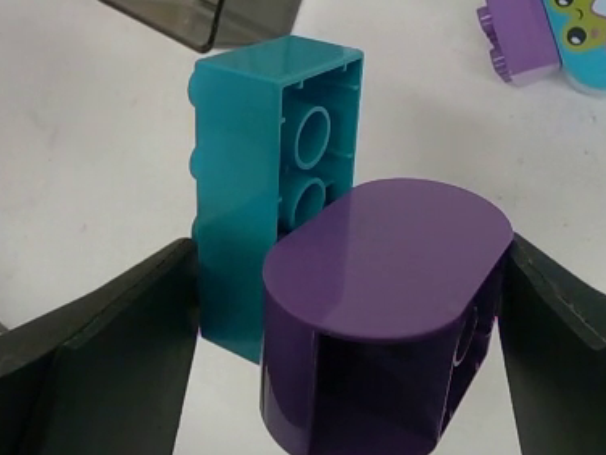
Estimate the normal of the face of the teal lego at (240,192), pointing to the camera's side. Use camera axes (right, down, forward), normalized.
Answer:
x=-0.48, y=0.43, z=-0.77
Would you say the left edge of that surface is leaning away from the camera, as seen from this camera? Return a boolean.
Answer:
True
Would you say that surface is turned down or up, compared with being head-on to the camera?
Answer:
Down.
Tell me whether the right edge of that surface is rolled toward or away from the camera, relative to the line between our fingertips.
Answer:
Toward the camera.
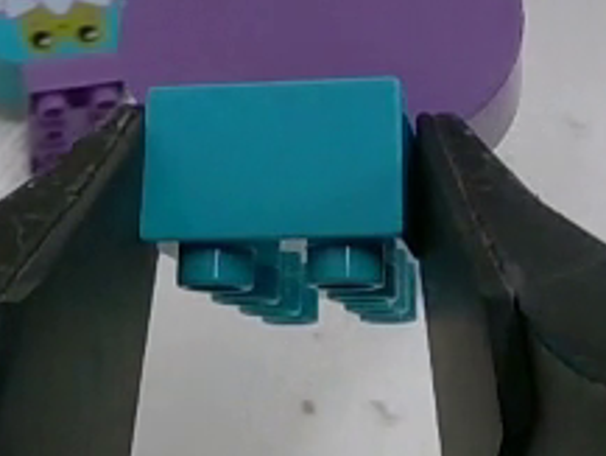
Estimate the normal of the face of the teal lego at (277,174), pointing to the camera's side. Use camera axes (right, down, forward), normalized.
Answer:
x=-0.16, y=-0.17, z=-0.97
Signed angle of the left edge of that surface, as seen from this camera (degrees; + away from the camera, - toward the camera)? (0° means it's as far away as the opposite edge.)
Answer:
10
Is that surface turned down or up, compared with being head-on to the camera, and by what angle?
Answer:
Up by 13°.
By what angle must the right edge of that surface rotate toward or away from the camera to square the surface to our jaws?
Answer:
Turn it away from the camera by 7°.
